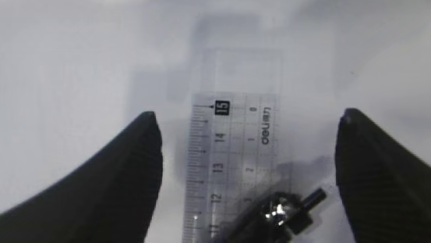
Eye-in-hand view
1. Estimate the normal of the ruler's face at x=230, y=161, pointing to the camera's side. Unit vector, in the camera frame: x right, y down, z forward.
(-0.08, 0.14, -0.99)
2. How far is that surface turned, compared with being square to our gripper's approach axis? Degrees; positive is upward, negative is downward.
28
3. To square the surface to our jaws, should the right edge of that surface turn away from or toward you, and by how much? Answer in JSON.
{"turn": "away", "degrees": 1}
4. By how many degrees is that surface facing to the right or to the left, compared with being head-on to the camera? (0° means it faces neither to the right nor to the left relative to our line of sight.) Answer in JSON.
{"direction": "left", "degrees": 2}
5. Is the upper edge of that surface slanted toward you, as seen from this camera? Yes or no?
Yes
